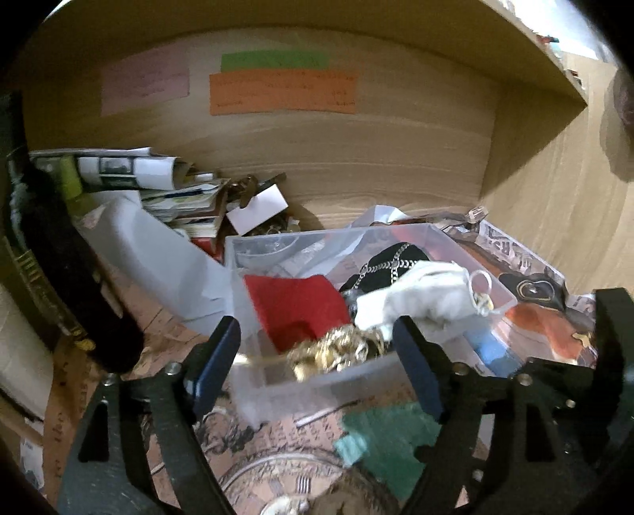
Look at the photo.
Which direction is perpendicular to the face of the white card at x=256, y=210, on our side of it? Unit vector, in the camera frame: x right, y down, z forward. x=0.25, y=0.29, z=-0.92
